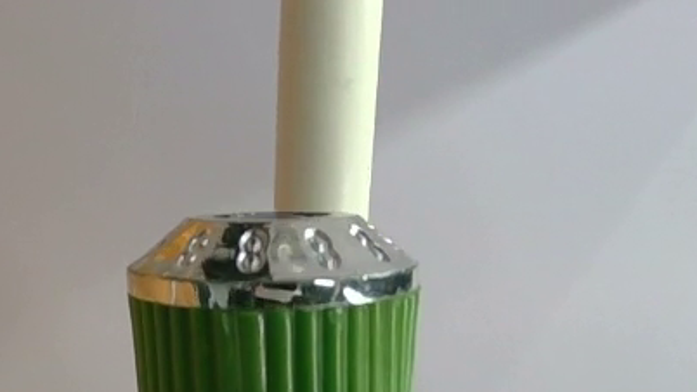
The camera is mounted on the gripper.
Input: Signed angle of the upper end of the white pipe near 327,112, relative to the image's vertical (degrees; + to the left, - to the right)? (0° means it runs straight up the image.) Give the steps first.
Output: Ends: upper 333,0; lower 322,214
Result: -3
